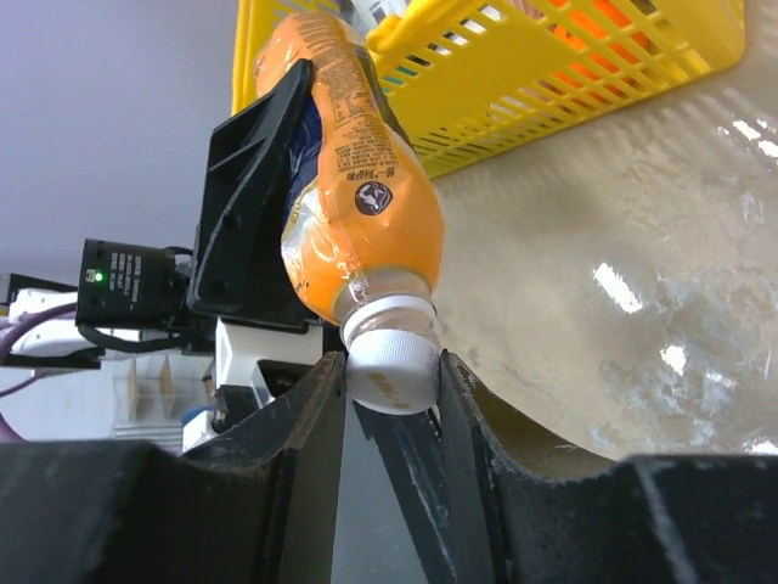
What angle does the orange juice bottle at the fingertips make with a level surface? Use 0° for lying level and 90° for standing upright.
4 deg
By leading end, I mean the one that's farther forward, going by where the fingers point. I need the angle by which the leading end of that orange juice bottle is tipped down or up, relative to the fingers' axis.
Up by 12 deg
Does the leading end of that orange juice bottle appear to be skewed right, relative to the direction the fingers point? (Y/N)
N
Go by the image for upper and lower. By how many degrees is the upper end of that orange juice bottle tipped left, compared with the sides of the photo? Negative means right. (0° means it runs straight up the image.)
9
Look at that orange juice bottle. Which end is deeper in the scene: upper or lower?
The upper end
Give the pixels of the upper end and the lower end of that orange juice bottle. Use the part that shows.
(330, 8) and (396, 416)
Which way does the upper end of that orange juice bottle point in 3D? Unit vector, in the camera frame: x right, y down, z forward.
x=-0.15, y=-0.86, z=0.48
